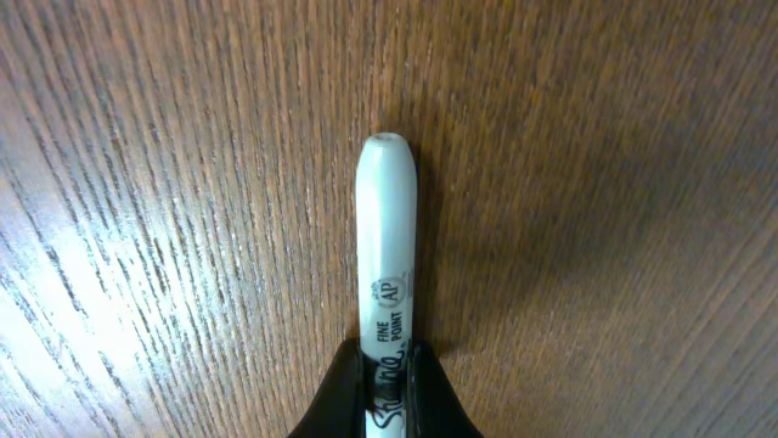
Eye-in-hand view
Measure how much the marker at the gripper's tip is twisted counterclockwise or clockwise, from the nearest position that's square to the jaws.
1 degree counterclockwise

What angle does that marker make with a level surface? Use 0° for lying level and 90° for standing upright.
7 degrees

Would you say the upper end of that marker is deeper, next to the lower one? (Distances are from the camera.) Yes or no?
no

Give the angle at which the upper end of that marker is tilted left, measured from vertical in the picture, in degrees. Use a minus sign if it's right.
0

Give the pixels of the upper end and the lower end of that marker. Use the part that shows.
(x=385, y=133) and (x=387, y=437)

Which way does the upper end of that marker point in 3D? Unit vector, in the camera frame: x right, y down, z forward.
x=0.00, y=-0.93, z=-0.38

